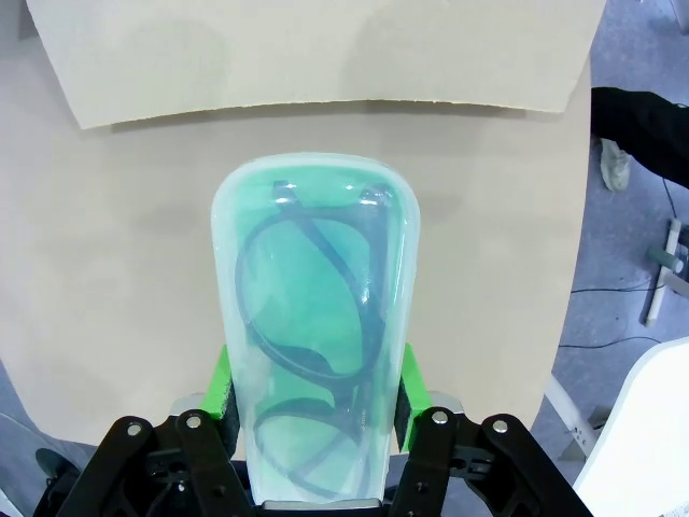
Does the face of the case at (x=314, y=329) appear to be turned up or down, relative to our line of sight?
down
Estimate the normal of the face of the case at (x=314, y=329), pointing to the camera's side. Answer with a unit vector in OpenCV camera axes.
(0.03, 0.25, -0.97)
